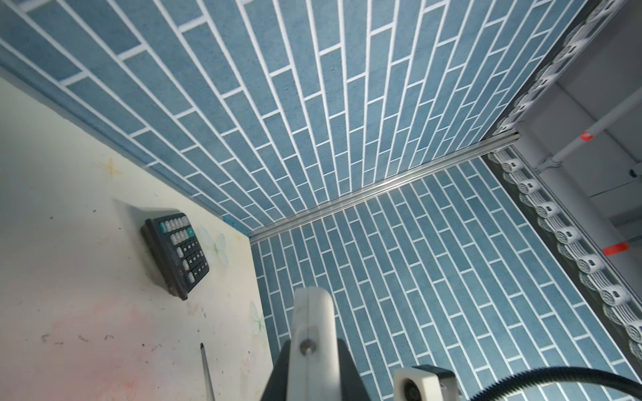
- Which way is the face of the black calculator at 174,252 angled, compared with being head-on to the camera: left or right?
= Right.
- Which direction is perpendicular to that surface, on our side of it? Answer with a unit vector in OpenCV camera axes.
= x=0.93, y=-0.36, z=0.11
